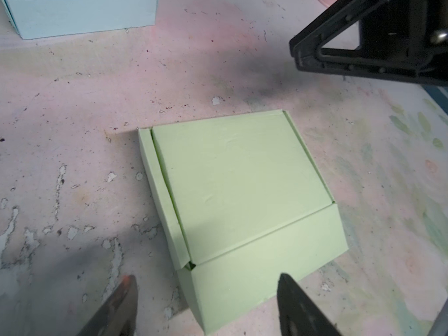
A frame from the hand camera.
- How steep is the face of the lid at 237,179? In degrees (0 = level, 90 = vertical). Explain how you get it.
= Normal (right, down, forward): (0.38, -0.42, -0.82)
Up: (0.39, -0.42, -0.82)
Result: 0 deg
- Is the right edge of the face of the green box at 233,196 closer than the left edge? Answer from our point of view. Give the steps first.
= Normal (right, down, forward): (0.39, -0.41, -0.83)
Result: nope
